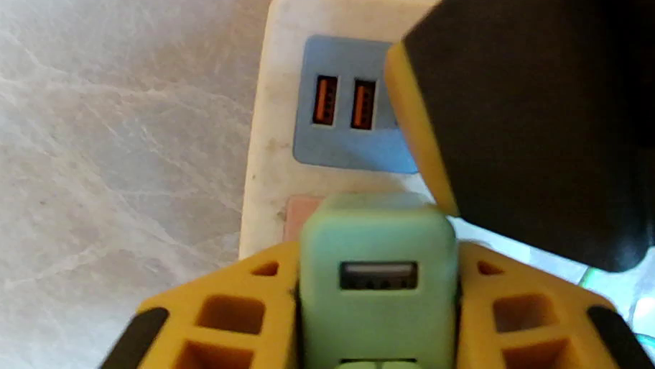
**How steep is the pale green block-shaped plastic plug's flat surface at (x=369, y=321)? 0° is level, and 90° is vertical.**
4 degrees

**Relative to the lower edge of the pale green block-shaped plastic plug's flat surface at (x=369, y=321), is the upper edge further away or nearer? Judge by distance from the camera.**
nearer

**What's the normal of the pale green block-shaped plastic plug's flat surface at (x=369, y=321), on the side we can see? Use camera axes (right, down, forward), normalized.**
x=-0.09, y=0.10, z=-0.99

